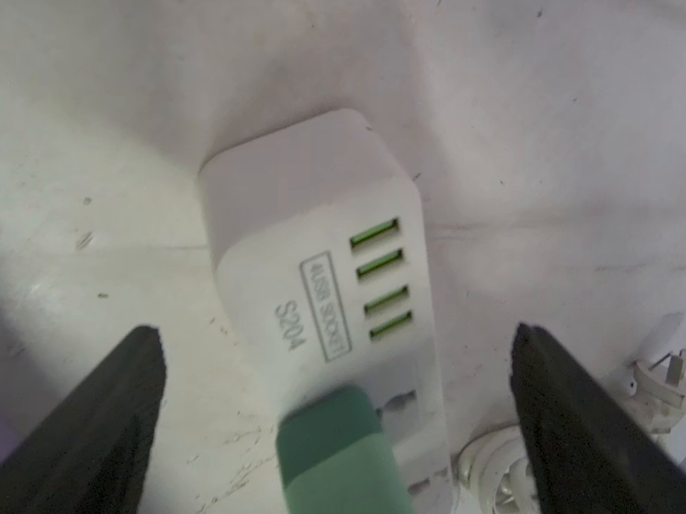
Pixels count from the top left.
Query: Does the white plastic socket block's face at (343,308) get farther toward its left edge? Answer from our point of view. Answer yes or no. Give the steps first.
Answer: Normal (right, down, forward): x=0.36, y=0.61, z=-0.70
Result: No.
